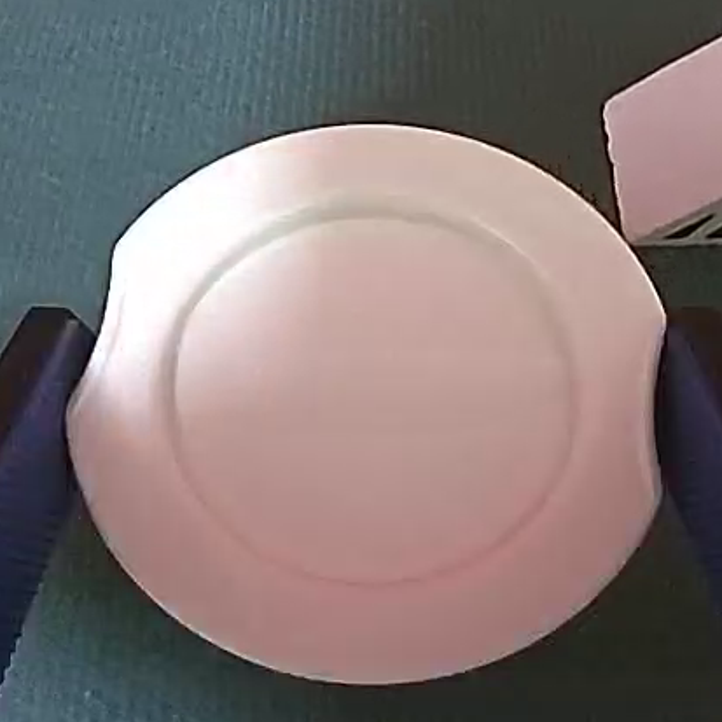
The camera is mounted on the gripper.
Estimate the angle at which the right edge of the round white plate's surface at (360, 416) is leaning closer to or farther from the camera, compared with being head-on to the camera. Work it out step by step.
Normal (right, down, forward): [0.01, -0.35, -0.94]
Result: 0°.

